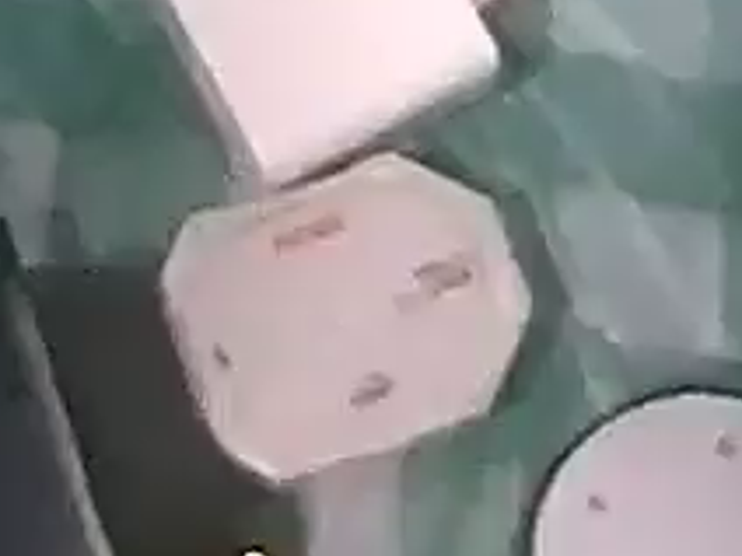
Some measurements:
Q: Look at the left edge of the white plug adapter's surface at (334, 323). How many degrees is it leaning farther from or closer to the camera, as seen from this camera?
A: closer by 4°
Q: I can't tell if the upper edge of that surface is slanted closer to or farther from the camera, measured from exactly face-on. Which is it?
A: farther
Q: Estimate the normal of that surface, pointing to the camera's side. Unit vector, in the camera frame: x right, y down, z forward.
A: x=0.08, y=-0.19, z=-0.98
